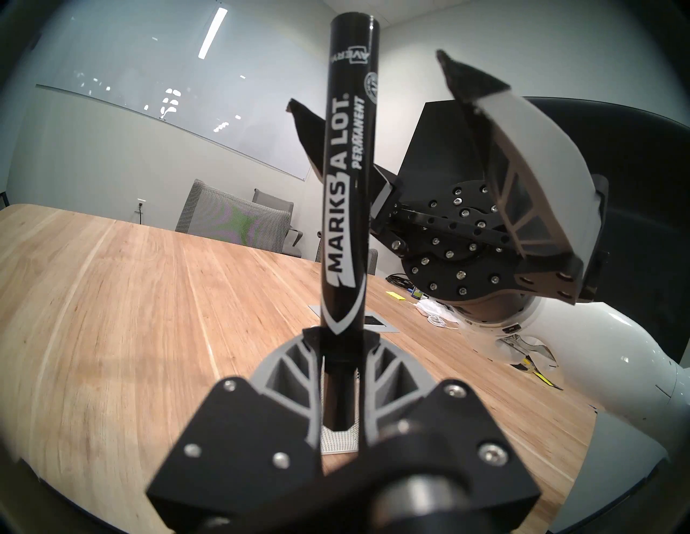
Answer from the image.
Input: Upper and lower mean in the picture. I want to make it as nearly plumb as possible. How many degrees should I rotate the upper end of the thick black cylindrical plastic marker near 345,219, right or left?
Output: turn it 19° right
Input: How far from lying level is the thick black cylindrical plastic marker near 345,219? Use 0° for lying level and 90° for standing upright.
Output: 71°
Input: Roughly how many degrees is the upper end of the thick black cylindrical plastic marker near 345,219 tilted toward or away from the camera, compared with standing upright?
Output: 3° toward
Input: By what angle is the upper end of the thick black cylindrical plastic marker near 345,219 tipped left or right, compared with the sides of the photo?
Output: 2° right
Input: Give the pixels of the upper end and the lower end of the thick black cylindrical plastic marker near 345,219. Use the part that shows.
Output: 353,12 and 339,404
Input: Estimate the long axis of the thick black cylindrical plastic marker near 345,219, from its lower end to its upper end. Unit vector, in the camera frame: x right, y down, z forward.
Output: (0.04, -0.98, -0.22)
